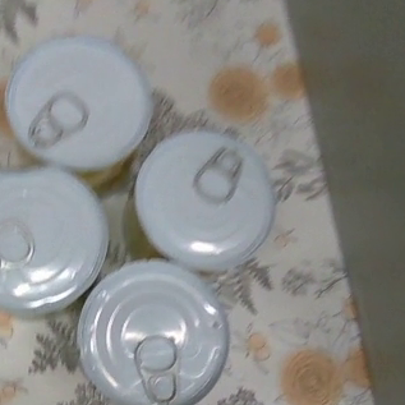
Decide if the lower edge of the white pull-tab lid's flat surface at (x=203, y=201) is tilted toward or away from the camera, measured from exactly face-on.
Toward.
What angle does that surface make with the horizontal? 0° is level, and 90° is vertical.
2 degrees.
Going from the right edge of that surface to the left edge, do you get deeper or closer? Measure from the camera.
Closer.
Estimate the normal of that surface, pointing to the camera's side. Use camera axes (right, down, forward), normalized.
[0.29, -0.30, -0.91]
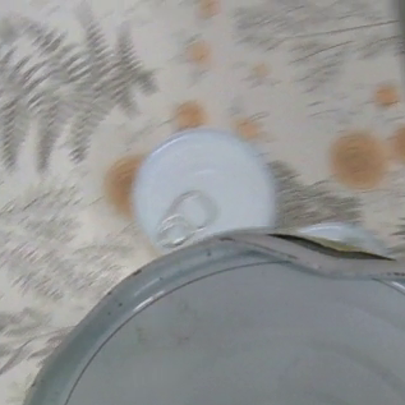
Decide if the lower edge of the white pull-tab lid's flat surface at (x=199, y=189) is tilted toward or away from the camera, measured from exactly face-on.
Toward.
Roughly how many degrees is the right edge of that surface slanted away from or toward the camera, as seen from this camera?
Away by 1 degree.
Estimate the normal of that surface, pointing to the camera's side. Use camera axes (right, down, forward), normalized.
[0.02, -0.24, -0.97]
